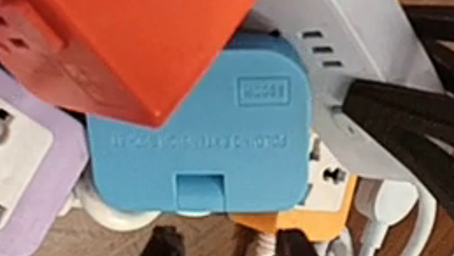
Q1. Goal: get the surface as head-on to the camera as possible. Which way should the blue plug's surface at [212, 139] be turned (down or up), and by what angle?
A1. turn it 26 deg up

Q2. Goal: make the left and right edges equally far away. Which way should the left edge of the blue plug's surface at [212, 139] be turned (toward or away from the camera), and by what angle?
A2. turn it 3 deg toward the camera

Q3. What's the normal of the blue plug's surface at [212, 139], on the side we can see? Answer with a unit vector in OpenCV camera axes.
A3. x=-0.03, y=0.41, z=-0.91

